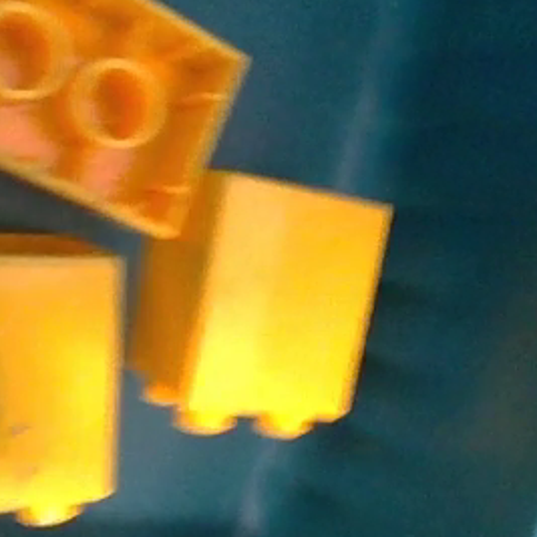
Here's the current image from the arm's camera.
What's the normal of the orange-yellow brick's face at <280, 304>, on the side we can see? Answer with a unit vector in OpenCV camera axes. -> (0.45, 0.15, -0.88)
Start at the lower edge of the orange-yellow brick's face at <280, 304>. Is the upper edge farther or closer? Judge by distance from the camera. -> Closer.
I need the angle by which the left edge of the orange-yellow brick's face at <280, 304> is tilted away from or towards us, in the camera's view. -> 28 degrees towards.
